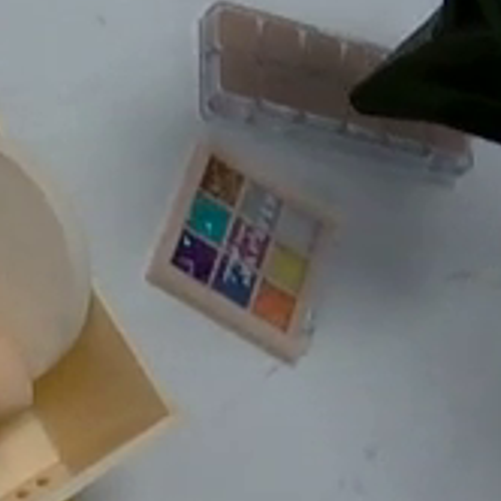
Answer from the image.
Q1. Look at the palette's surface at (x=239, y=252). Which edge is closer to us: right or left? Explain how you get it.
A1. Normal (right, down, forward): x=0.57, y=-0.37, z=-0.73
Result: left

